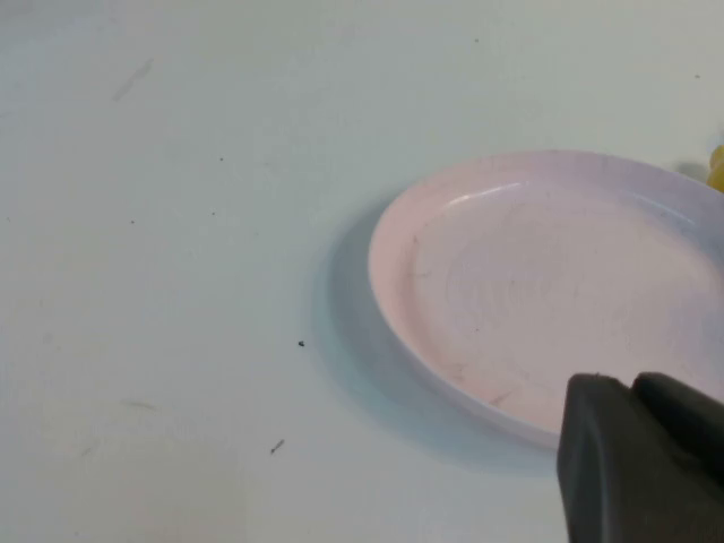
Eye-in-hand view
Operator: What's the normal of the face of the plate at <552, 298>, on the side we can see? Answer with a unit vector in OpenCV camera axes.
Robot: x=-0.01, y=-0.74, z=-0.68
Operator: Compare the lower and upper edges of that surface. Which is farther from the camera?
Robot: The upper edge.
